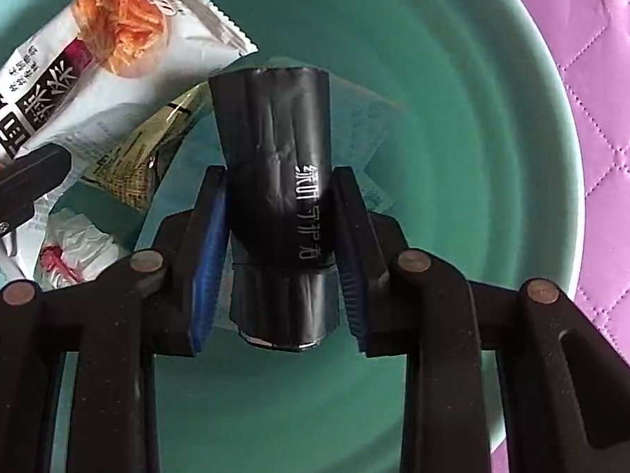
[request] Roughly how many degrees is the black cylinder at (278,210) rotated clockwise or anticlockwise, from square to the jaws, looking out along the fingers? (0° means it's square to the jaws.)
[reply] 5° anticlockwise.
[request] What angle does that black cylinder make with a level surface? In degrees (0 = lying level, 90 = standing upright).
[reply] 17°.
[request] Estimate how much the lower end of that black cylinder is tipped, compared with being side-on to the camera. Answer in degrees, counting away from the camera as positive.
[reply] 14
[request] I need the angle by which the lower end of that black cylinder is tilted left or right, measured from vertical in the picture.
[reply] 5° right.
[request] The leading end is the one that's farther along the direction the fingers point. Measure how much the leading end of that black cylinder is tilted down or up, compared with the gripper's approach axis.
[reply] 69° up.
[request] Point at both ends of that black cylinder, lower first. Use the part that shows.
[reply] (291,350) and (266,68)
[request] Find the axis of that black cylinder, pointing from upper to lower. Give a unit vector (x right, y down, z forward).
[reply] (0.08, 0.96, 0.28)
